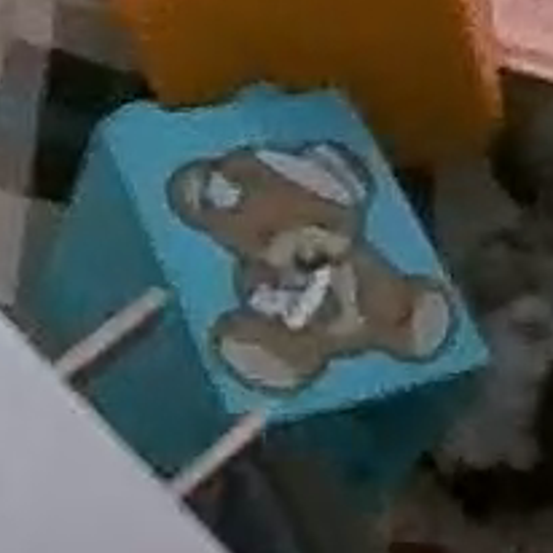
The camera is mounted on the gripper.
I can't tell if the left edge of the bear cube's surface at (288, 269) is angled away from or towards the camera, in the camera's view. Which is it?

Towards

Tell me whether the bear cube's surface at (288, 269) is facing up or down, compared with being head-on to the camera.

Up

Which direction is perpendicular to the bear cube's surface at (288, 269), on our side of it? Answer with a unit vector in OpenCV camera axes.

x=0.33, y=-0.56, z=-0.76

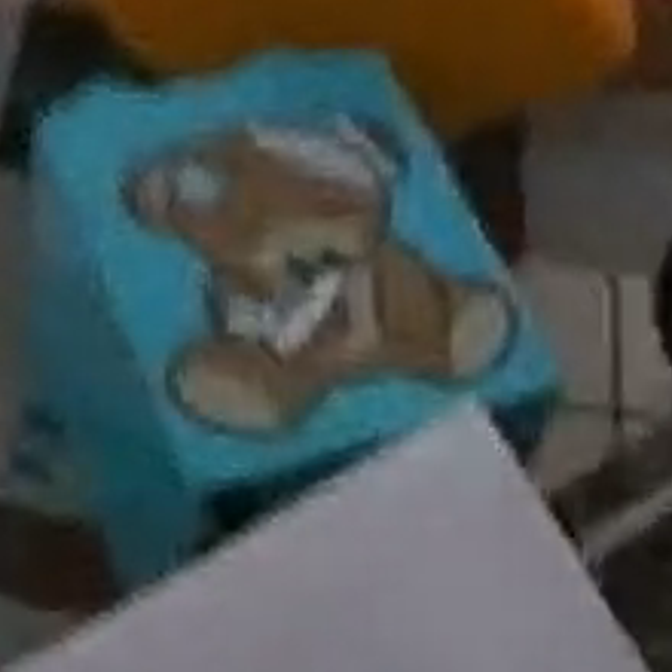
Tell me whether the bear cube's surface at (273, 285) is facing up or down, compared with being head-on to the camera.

Up

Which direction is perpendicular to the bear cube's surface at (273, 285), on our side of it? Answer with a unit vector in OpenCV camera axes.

x=0.15, y=-0.59, z=-0.79

